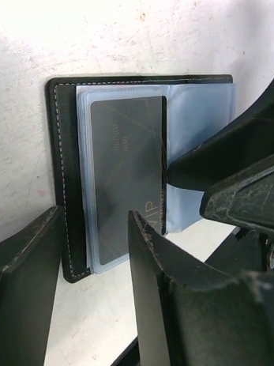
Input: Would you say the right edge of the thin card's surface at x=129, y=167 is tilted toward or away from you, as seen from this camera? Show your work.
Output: Normal (right, down, forward): [0.71, 0.19, -0.68]
Result: away
